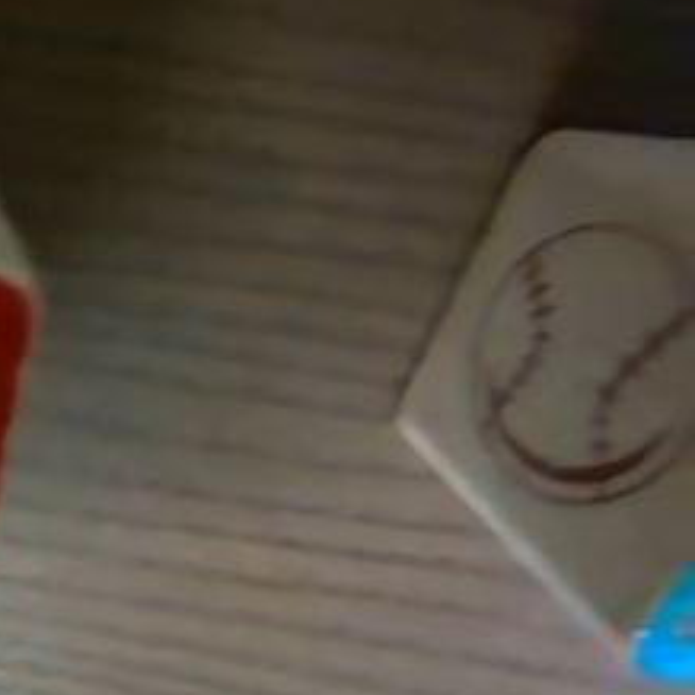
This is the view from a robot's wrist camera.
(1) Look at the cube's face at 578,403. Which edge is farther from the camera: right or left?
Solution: left
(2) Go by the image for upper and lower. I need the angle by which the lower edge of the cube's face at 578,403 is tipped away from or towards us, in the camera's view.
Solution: 9° towards
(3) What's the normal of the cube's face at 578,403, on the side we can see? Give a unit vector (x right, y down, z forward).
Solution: (-0.85, -0.11, -0.51)
